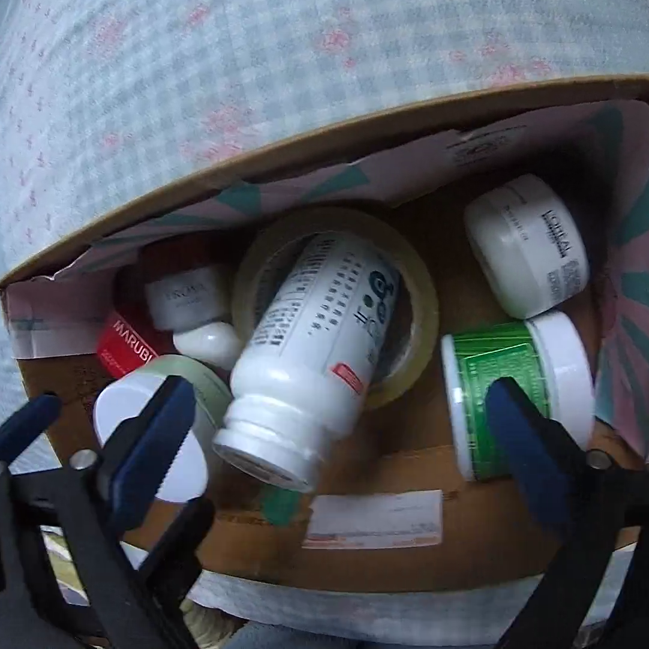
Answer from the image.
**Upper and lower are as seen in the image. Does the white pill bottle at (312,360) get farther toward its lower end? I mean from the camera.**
no

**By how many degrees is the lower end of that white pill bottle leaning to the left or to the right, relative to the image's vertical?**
to the left by 24°

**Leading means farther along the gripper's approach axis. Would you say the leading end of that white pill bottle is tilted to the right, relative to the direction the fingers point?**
yes

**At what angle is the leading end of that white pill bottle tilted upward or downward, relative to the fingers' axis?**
upward by 40°

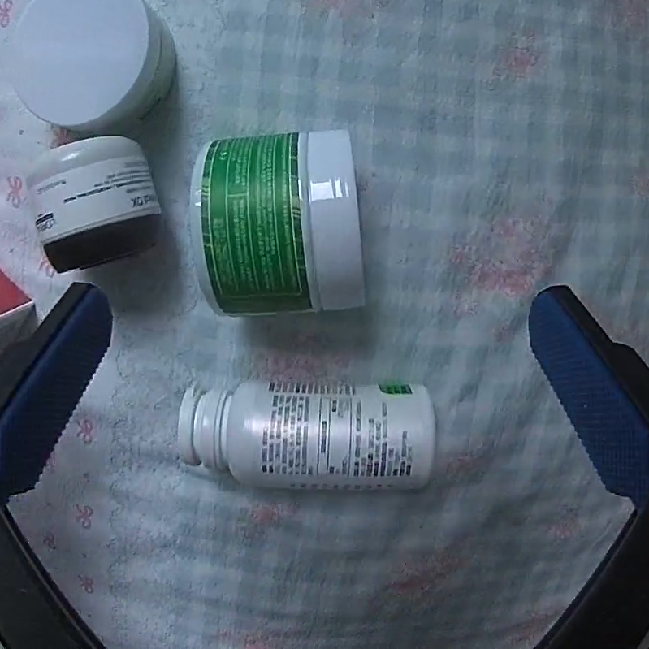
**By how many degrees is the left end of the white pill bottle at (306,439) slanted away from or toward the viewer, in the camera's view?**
away from the viewer by 6°

